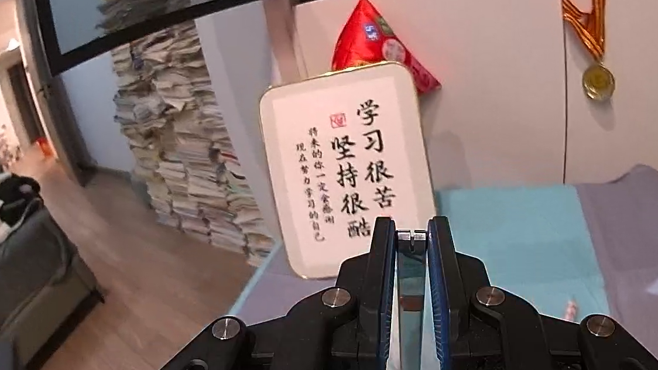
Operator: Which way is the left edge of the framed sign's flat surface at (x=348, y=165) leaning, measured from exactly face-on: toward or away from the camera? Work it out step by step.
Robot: Normal (right, down, forward): (-0.24, 0.13, -0.96)
Result: away from the camera
